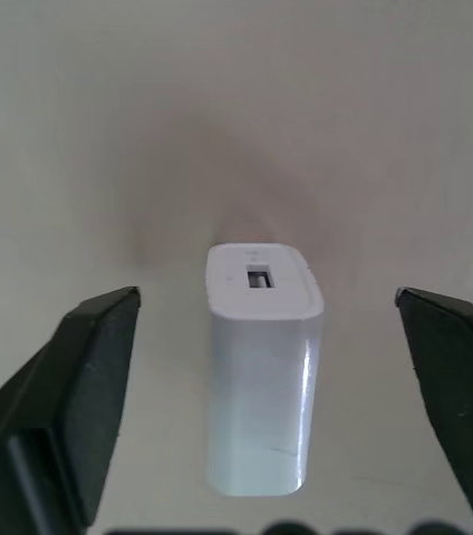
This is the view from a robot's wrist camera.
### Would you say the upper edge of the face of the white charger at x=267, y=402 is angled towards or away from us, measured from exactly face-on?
towards us

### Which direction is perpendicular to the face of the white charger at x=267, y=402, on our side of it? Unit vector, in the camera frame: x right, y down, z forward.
x=0.04, y=0.35, z=-0.93

